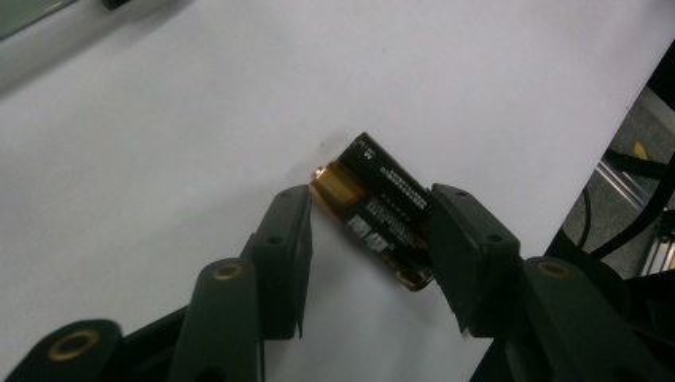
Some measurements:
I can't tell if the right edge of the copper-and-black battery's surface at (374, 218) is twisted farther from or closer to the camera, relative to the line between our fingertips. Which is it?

farther

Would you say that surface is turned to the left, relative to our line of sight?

no

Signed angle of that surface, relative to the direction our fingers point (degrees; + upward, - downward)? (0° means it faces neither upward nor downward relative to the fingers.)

26

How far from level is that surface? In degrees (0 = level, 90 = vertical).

6 degrees

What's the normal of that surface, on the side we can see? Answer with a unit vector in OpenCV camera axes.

[0.22, -0.15, -0.96]

